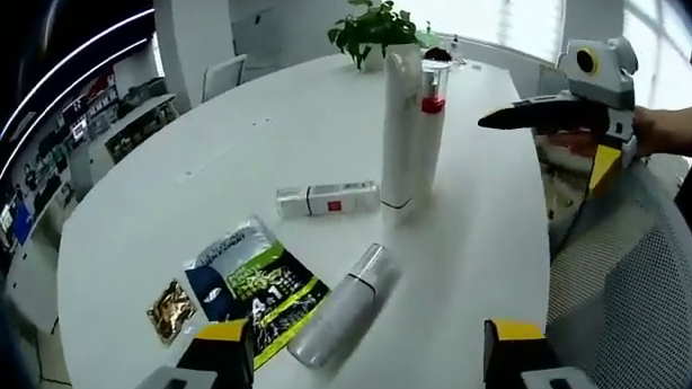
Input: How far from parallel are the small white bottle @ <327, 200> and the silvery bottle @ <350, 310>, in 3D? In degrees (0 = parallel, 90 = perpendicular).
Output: 52°.
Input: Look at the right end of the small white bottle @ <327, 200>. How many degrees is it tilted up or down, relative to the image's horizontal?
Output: 6° up.
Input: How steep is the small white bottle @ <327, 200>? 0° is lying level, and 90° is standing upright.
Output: 3°.
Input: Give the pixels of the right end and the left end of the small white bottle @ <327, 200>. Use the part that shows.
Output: <378, 194> and <276, 206>
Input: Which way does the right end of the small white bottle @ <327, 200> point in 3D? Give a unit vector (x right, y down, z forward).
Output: [0.99, -0.11, -0.06]
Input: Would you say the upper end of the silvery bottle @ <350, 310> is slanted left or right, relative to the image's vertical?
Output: Right.
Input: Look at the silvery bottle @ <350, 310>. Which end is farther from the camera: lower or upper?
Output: Upper.
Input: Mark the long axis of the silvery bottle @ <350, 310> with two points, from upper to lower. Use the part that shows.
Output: <393, 252> and <305, 366>
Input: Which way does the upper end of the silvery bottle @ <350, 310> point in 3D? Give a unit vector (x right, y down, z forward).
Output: [0.60, -0.53, 0.60]
